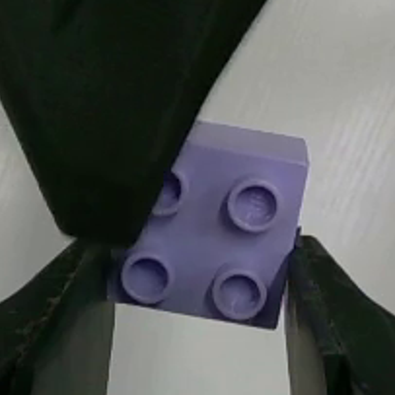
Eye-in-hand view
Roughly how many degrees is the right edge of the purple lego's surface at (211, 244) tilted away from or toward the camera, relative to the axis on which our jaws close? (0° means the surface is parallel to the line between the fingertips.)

away from the camera by 2°

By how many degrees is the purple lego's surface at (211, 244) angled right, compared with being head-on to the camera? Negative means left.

1

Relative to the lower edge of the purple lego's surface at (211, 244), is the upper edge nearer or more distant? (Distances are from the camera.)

nearer

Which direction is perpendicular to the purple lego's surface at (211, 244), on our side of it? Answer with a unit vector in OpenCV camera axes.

(0.00, 0.34, -0.94)

